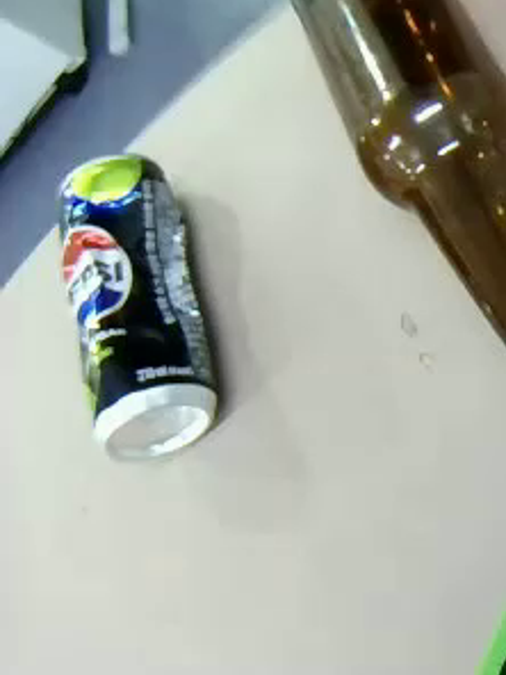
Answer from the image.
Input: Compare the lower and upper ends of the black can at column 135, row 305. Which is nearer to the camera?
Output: Lower.
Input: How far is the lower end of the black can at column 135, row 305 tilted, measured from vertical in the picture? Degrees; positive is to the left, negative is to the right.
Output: -10
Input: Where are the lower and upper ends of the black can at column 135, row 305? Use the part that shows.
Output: column 166, row 452 and column 116, row 156
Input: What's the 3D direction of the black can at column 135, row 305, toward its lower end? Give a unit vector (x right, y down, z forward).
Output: [0.25, 0.88, -0.40]
